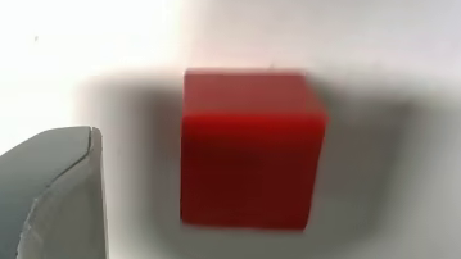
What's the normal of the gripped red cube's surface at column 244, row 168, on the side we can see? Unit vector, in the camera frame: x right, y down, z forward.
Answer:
x=0.14, y=0.48, z=-0.86
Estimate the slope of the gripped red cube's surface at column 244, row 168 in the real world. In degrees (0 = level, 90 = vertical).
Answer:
6 degrees
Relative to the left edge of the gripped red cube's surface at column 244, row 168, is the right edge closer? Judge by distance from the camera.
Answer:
Nope
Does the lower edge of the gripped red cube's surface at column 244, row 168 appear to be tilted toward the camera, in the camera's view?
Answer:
Nope
